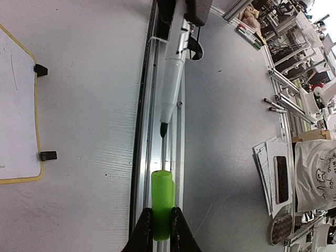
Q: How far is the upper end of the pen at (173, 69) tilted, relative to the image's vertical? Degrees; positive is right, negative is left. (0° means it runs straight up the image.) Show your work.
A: Ends: upper (184, 0); lower (163, 137)
Result: 9
